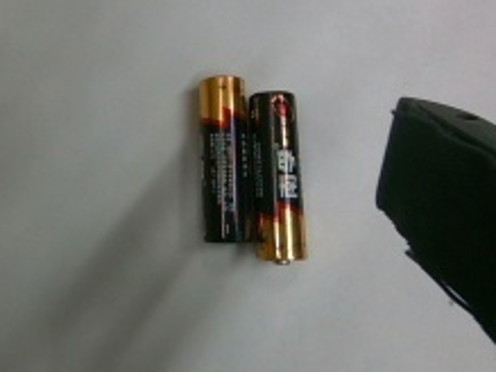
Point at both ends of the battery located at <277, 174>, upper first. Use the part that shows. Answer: <271, 91> and <283, 262>
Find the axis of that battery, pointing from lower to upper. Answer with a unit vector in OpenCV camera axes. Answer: (-0.04, -1.00, 0.03)
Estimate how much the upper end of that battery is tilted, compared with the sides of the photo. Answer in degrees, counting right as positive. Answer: -4
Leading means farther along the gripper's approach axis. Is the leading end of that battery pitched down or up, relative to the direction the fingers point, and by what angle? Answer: Up by 61°.
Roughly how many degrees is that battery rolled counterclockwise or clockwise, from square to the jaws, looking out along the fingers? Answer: 0°.
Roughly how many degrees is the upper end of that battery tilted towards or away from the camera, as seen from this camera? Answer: Away from the camera by 3°.
